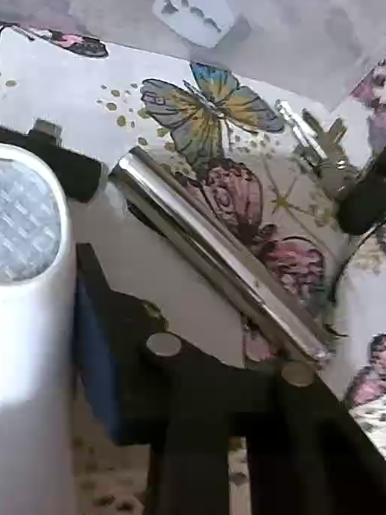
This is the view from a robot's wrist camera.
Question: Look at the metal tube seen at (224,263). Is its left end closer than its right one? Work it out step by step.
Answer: Ends: left (117,163); right (325,364)
Axis, right to left (right, down, forward): [-0.72, -0.67, -0.14]
Result: Yes.

